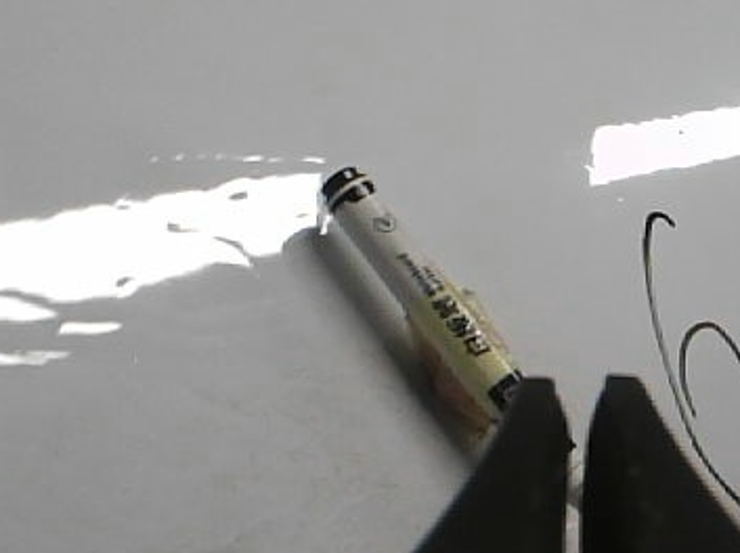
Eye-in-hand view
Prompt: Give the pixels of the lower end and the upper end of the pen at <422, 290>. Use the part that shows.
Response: <511, 407> and <333, 174>

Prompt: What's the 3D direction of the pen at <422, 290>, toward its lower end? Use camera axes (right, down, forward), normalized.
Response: x=0.58, y=0.78, z=-0.24

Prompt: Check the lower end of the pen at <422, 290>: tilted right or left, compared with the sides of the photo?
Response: Right.

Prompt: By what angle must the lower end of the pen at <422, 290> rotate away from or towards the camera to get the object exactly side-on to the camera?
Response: Turn it away from the camera by 12°.

